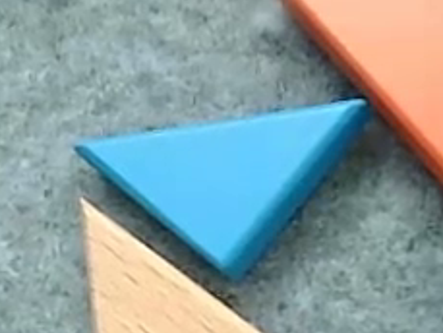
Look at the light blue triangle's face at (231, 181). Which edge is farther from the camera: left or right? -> the left edge
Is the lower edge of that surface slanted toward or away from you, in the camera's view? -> toward me
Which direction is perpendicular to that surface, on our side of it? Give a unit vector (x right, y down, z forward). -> x=-0.25, y=-0.34, z=-0.91
